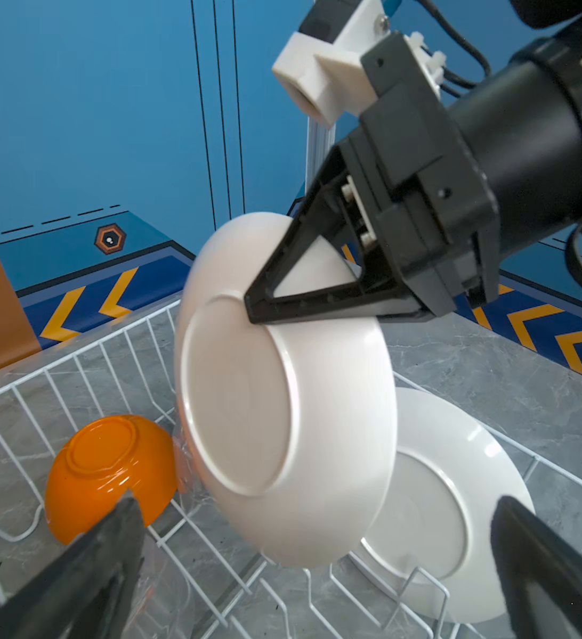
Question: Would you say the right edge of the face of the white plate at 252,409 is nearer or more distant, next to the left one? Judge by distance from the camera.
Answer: Nearer

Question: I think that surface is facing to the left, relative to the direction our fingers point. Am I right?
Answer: Yes

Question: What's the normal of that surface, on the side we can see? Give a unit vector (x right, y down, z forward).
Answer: x=-0.69, y=0.06, z=-0.72

